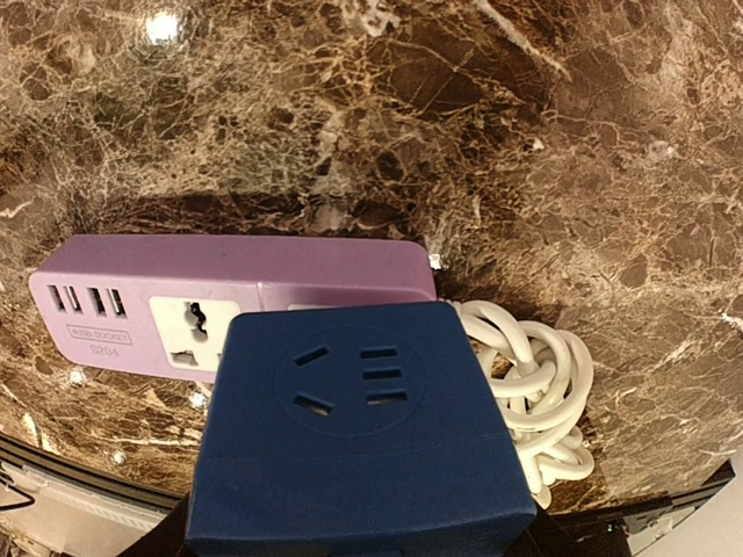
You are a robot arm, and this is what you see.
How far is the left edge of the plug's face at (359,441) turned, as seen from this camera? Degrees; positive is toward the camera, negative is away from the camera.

0

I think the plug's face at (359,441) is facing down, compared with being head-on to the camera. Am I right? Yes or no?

no

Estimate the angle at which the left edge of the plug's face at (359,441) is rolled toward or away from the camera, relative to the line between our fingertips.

1° toward the camera

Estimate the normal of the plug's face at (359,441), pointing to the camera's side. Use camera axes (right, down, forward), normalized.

(0.02, -0.82, -0.57)

